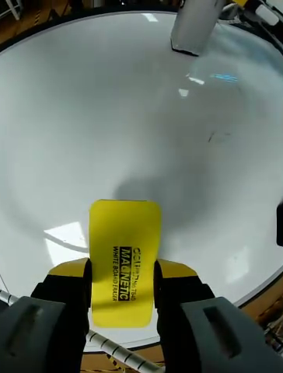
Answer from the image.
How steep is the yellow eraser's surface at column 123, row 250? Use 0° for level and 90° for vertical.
4°

